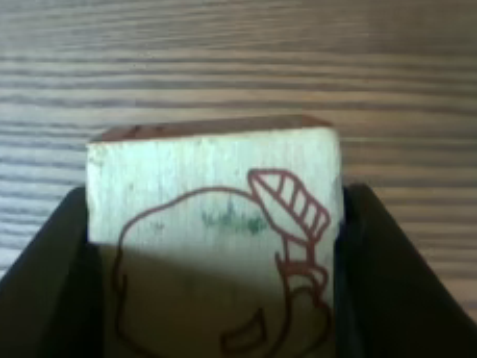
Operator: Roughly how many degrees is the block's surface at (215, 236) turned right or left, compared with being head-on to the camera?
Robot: right by 1 deg
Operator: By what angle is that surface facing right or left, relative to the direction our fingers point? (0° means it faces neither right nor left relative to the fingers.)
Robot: right by 3 deg
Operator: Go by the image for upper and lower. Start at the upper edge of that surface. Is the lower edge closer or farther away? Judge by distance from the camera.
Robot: farther away
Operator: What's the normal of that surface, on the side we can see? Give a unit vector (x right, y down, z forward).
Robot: x=0.05, y=0.22, z=-0.98
